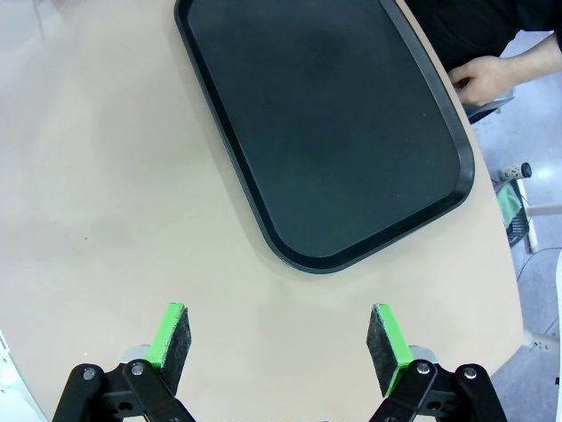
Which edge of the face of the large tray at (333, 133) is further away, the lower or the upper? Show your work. Normal (right, down, forward): [0.19, -0.08, -0.98]
Result: The upper edge.
